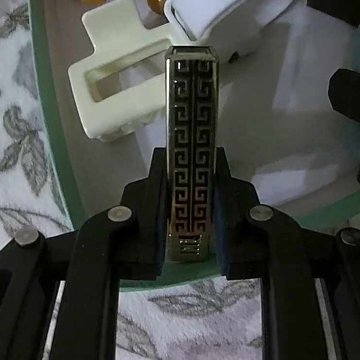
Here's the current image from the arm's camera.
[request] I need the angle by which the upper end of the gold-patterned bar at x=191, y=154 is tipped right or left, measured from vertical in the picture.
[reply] 0°
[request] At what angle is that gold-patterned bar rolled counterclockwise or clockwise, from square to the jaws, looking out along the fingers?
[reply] 0°
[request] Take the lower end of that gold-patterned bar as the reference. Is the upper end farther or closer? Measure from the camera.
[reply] Closer
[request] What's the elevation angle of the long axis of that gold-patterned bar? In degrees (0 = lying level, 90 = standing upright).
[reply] 24°
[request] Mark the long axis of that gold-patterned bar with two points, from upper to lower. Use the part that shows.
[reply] x=191, y=46 and x=190, y=261
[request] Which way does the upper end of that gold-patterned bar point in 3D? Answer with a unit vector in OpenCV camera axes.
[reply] x=-0.01, y=-0.89, z=-0.45
